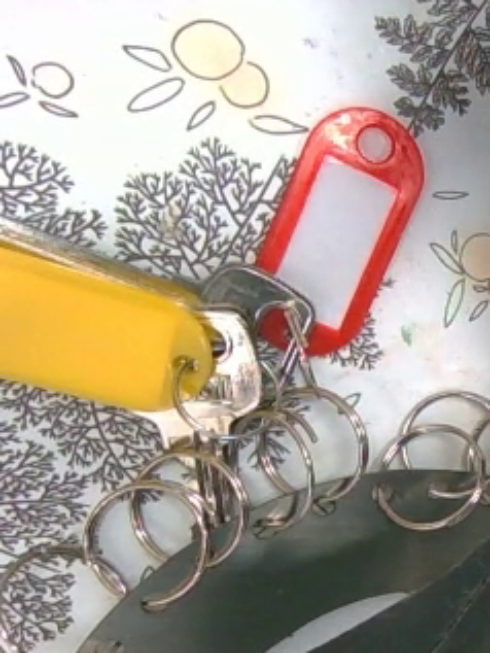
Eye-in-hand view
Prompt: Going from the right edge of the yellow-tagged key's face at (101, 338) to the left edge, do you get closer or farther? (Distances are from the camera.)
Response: farther

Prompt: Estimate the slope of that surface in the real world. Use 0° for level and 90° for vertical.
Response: 5°

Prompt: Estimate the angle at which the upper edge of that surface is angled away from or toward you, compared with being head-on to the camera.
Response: 6° toward me

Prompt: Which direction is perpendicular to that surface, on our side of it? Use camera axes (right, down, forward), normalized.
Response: (-0.08, 0.09, -0.99)

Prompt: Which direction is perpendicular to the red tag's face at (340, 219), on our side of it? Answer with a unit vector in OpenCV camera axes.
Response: (0.03, 0.11, -0.99)

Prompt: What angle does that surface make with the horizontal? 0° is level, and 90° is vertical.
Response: 1°

